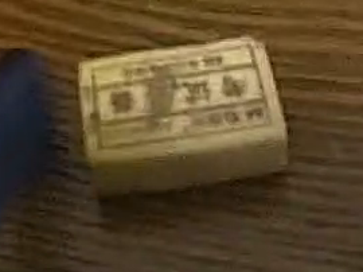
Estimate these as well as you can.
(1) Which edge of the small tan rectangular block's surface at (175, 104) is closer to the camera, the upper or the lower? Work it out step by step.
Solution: Normal (right, down, forward): [-0.07, -0.56, -0.82]
Result: lower
